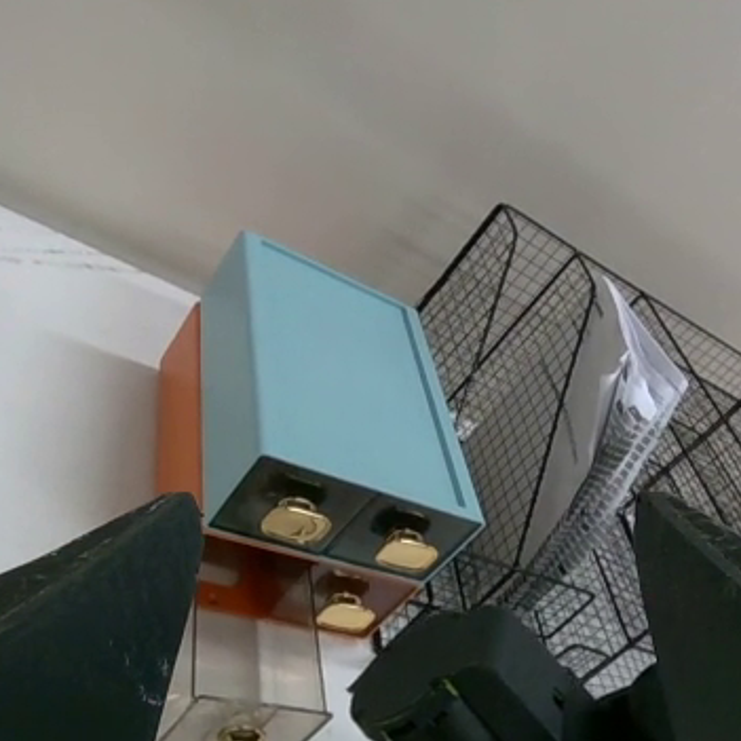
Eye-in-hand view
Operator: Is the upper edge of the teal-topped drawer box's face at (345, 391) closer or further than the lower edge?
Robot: Further.
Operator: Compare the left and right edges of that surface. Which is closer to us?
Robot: Left.
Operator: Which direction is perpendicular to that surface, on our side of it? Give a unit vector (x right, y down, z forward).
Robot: x=0.56, y=-0.68, z=-0.48
